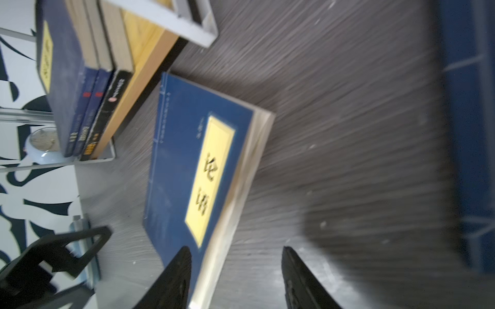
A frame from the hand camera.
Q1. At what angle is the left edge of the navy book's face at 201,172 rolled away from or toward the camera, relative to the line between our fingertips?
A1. away by 44°

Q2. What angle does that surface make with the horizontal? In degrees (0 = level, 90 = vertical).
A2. 5°

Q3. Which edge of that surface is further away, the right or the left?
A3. left

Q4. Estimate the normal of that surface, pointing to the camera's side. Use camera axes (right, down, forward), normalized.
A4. x=-0.64, y=0.03, z=-0.76

